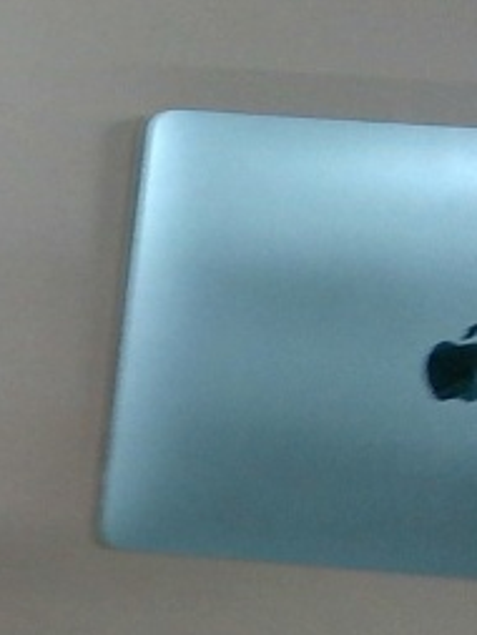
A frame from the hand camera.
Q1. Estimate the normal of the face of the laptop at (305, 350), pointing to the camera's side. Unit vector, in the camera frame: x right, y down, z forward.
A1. x=0.44, y=0.04, z=-0.90

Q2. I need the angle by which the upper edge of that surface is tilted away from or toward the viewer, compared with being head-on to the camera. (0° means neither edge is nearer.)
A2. Toward the viewer by 5 deg

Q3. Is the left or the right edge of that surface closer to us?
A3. The left edge

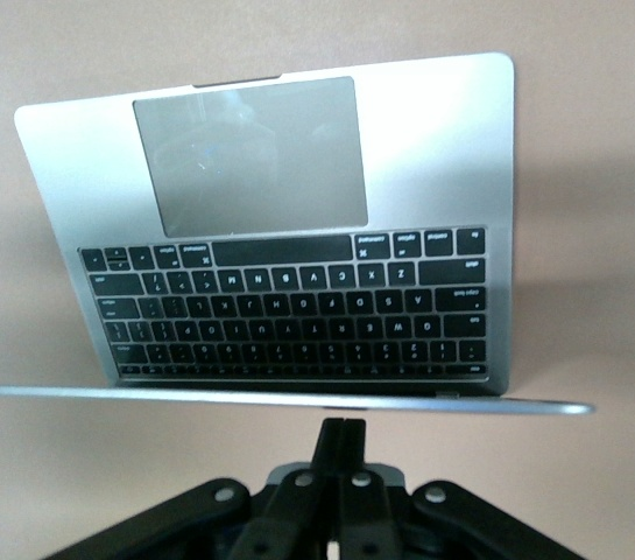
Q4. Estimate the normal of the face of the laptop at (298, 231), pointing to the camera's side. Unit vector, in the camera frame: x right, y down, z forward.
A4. x=-0.25, y=0.35, z=-0.90

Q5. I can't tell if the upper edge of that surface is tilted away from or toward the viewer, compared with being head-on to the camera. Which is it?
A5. Toward the viewer

